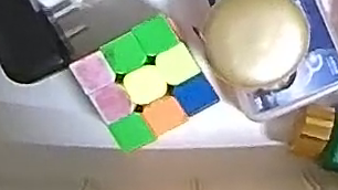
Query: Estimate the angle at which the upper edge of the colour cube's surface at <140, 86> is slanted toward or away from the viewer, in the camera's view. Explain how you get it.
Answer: Normal (right, down, forward): (-0.04, 0.08, -1.00)
Result: Toward the viewer by 4°
